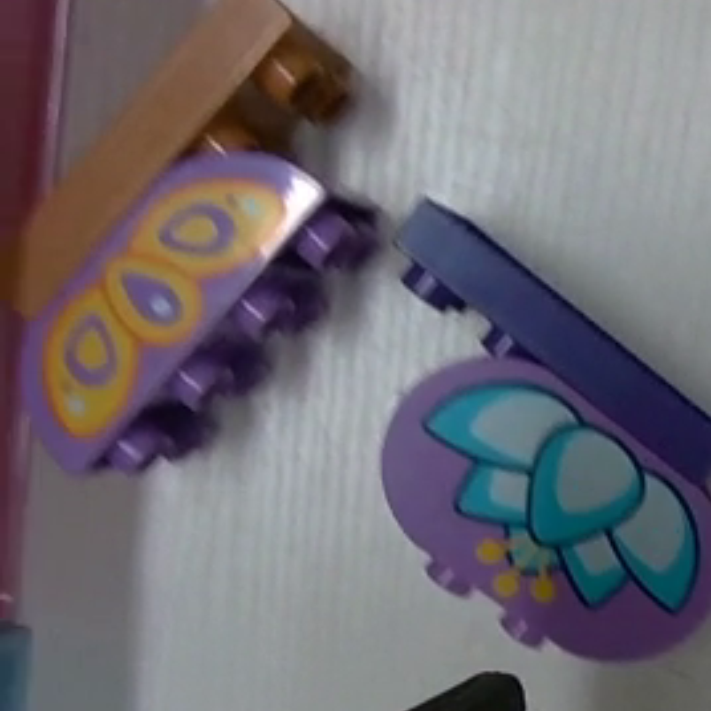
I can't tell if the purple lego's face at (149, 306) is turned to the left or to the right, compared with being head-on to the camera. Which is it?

to the left

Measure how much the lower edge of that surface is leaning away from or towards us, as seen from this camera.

1° away from us

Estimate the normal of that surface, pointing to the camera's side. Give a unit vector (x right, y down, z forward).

x=-0.23, y=0.05, z=-0.97

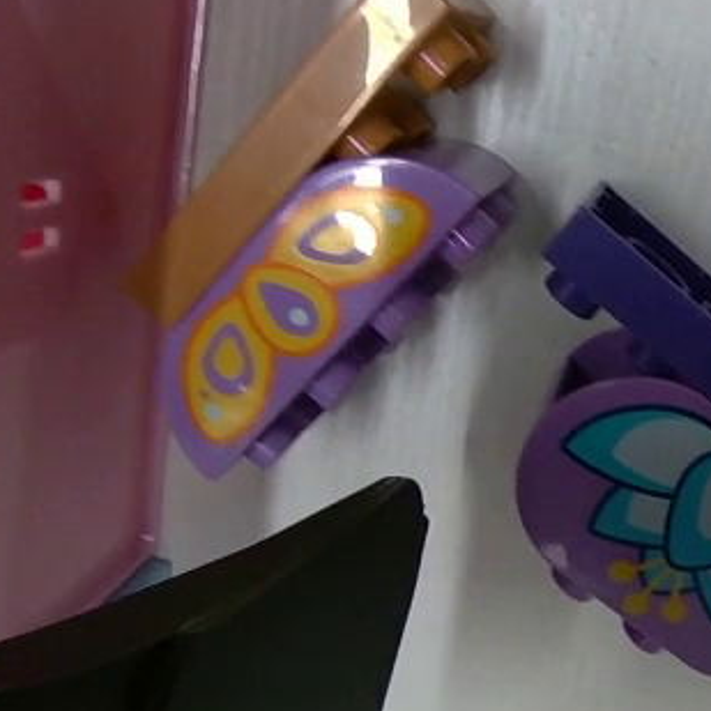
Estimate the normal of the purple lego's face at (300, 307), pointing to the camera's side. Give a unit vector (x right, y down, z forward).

x=-0.29, y=0.31, z=-0.91

